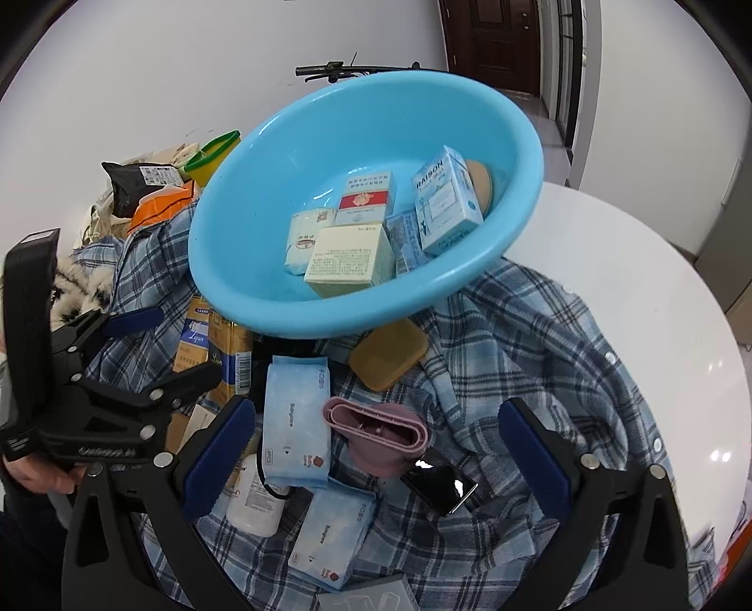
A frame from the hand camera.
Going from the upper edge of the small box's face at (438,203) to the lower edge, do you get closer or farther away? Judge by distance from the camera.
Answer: closer
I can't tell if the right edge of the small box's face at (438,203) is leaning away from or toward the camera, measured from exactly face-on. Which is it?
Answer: toward the camera
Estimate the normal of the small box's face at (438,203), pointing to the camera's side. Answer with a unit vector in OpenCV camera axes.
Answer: x=-0.87, y=-0.13, z=-0.47
